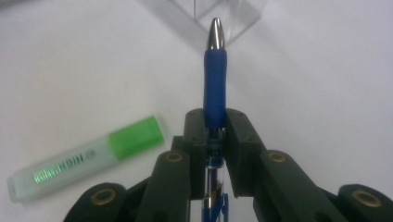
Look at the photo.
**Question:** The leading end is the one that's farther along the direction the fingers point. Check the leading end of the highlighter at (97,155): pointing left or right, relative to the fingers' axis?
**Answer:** Right.

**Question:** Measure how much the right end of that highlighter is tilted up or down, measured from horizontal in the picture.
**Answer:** Up by 24°.

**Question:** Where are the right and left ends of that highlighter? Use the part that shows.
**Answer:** (159,127) and (8,194)

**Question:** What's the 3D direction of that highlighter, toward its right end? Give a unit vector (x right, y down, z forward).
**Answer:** x=0.91, y=-0.40, z=0.14

